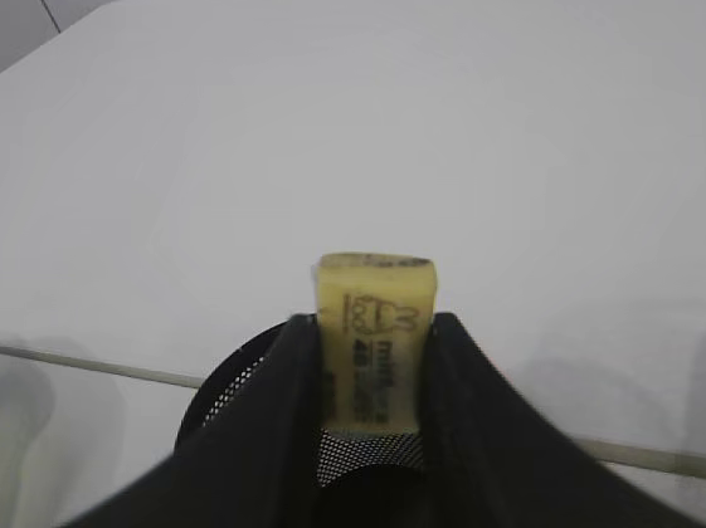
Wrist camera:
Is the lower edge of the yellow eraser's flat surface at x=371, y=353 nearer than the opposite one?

no

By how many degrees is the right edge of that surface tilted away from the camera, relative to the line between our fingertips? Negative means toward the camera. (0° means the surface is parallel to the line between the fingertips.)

-1

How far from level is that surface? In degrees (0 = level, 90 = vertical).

69°

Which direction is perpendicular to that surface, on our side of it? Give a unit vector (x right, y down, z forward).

(-0.02, 0.38, -0.93)

